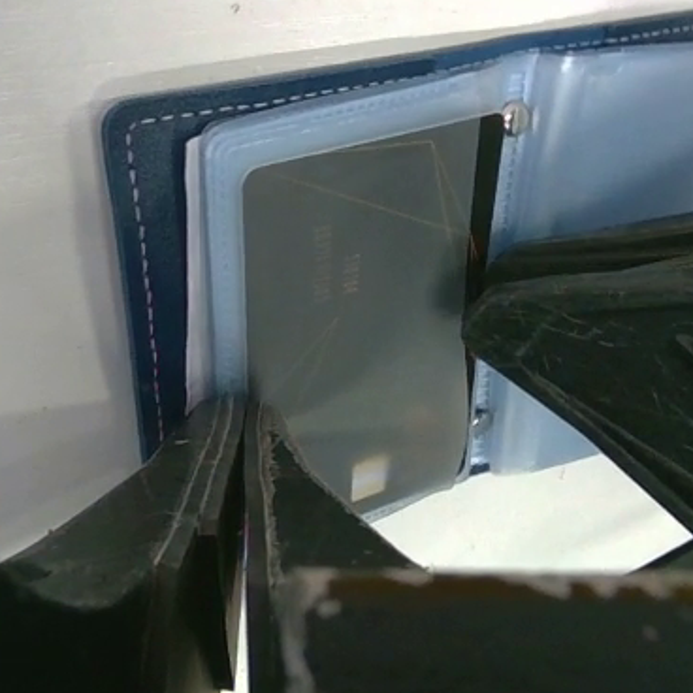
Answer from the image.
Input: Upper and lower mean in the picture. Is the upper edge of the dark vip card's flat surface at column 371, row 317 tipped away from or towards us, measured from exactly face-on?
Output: Towards us
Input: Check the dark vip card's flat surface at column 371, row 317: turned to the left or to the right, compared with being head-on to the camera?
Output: To the right
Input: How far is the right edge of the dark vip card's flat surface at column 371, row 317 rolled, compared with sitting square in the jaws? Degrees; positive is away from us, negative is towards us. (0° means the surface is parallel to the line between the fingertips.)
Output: 27
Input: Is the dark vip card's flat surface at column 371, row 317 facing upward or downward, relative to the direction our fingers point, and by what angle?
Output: Upward by 24 deg
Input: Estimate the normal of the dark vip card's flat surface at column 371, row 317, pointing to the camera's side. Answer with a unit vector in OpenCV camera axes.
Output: (0.51, 0.42, -0.75)
